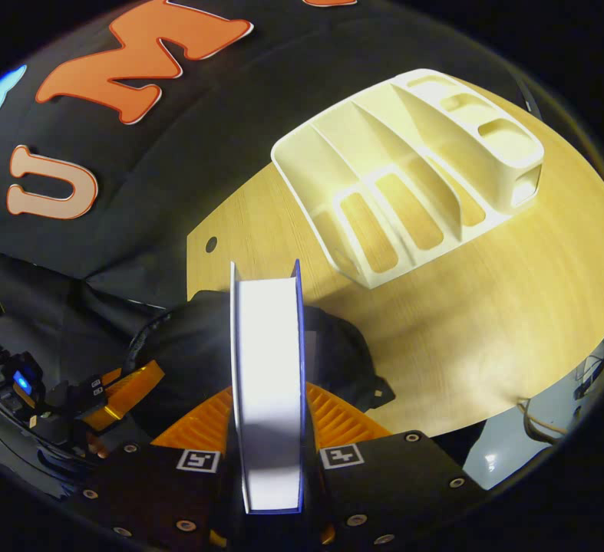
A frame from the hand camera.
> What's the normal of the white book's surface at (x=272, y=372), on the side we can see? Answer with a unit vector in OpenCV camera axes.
[0.12, -0.34, -0.93]
